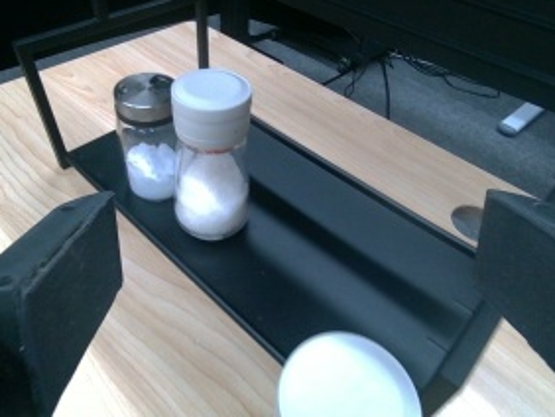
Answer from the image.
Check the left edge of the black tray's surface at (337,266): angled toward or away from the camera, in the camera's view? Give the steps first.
Normal (right, down, forward): [0.10, -0.68, -0.73]
Result: Toward the camera
